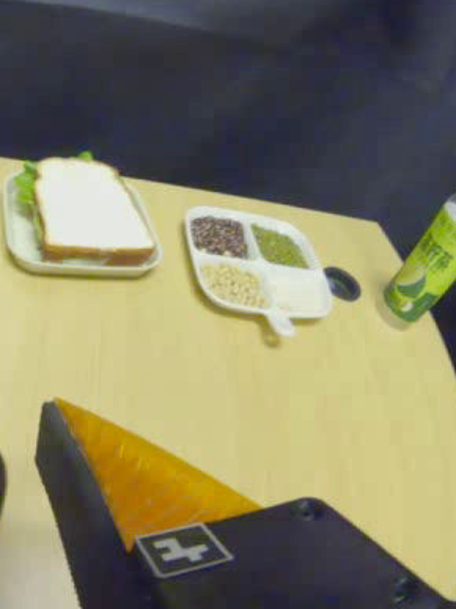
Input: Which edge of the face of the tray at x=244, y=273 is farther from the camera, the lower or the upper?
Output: upper
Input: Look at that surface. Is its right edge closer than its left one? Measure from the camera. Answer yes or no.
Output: no
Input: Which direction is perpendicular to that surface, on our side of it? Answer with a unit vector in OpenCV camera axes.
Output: (0.41, -0.63, -0.66)
